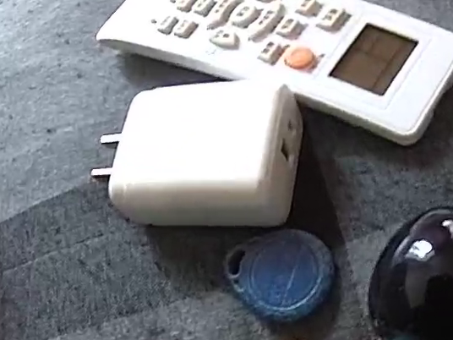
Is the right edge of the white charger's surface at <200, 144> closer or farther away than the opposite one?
closer
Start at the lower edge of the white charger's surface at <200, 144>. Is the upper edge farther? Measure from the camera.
yep
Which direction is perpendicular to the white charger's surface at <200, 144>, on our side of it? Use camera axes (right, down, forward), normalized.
(-0.33, -0.44, -0.84)
